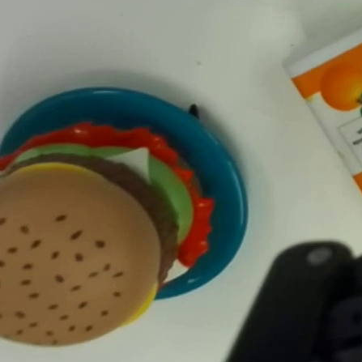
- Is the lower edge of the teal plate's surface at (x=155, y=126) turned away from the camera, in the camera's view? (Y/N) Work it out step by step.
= Normal (right, down, forward): (-0.39, 0.44, -0.81)
Result: Y
